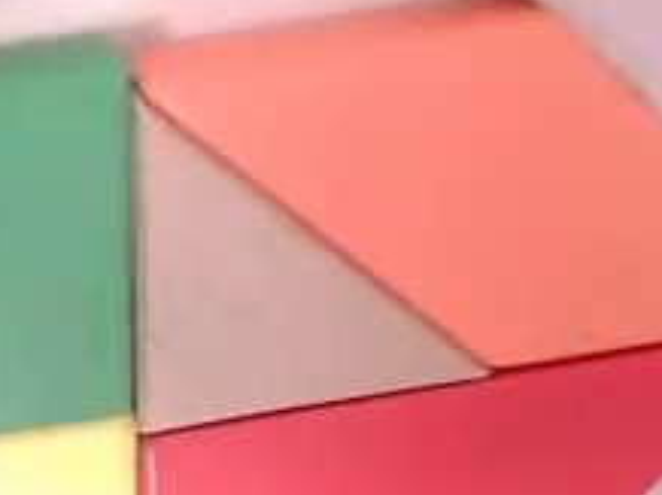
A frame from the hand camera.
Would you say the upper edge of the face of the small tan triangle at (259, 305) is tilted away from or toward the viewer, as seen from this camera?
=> toward the viewer
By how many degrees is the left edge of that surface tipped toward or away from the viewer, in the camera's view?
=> 22° toward the viewer
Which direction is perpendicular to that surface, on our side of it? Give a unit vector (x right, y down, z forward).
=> [0.37, 0.43, -0.82]
